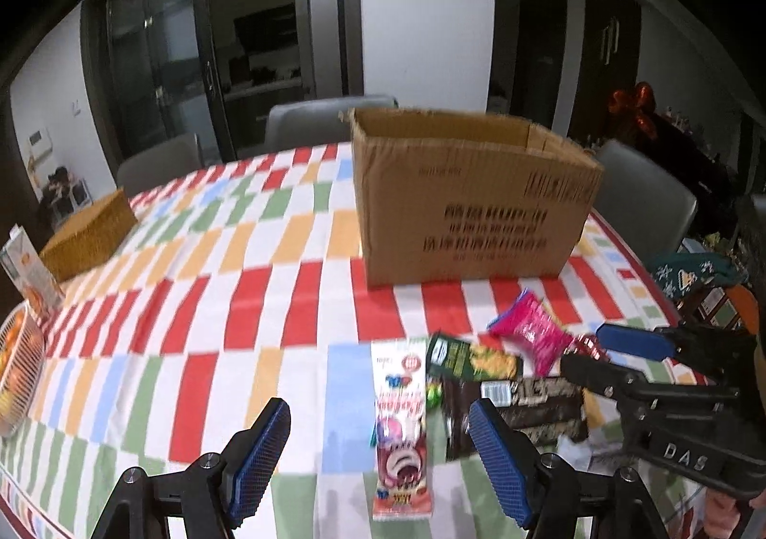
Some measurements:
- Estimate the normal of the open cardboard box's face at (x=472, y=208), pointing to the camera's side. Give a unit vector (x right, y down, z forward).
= [0.11, 0.68, -0.73]
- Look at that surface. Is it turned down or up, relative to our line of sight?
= down
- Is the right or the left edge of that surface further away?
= right
